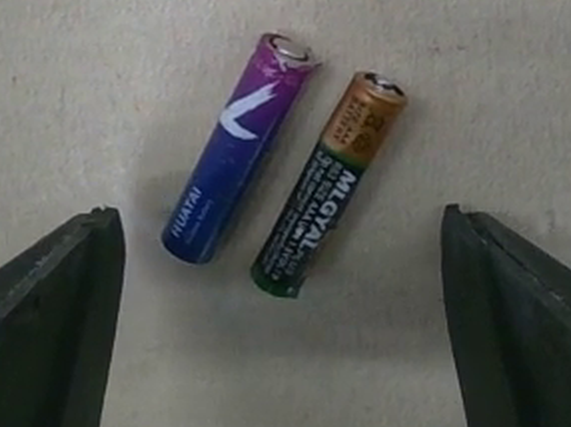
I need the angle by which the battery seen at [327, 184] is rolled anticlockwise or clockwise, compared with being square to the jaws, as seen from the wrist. 30° clockwise
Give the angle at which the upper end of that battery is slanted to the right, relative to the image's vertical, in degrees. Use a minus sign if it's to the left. 30
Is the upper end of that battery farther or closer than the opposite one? closer
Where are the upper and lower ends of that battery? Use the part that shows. [388, 79] and [265, 290]
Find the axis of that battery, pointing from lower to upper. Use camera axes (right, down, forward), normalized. [0.45, -0.79, -0.42]
